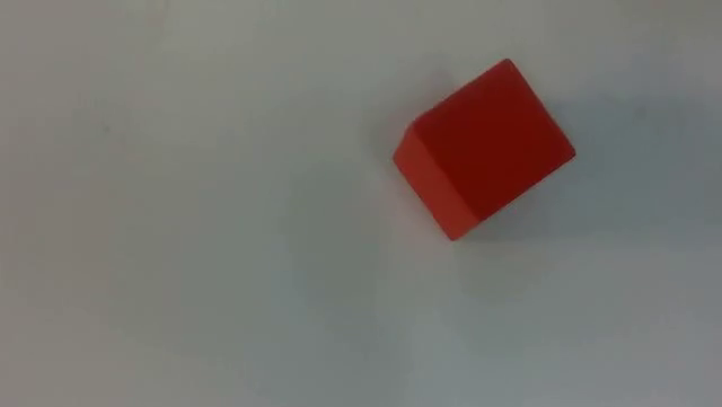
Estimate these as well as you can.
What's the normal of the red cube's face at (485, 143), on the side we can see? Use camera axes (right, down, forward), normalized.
x=0.09, y=-0.21, z=-0.97
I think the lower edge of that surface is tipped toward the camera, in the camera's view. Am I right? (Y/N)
Y
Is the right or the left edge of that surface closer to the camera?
the left edge
